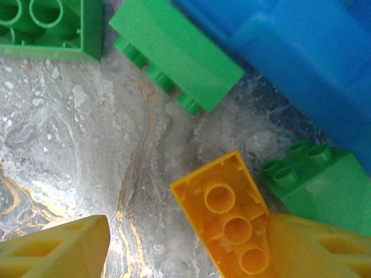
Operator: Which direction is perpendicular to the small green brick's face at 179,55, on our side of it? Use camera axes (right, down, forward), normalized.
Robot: x=-0.08, y=0.15, z=-0.99
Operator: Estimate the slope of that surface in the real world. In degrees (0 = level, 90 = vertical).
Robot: 5 deg.
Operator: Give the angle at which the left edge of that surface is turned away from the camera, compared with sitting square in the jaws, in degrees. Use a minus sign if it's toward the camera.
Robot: 4
